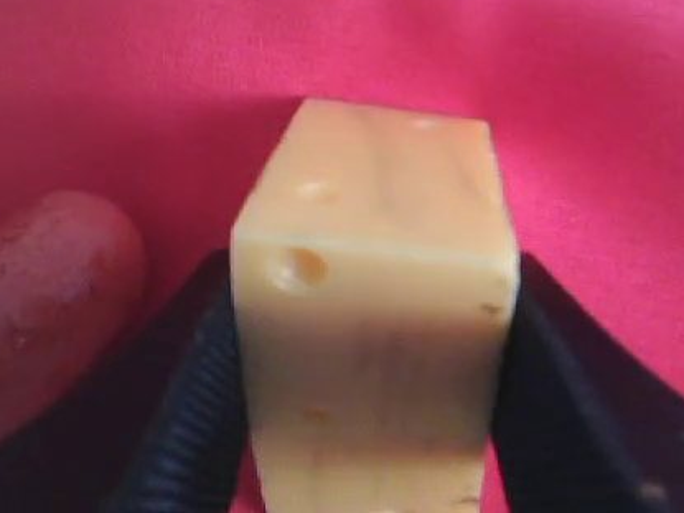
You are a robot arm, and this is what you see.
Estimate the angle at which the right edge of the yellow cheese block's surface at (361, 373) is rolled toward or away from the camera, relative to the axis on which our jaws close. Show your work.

Normal (right, down, forward): [-0.12, 0.63, -0.76]
Line between the fingertips: [1.00, 0.02, -0.01]
Result: 6° toward.

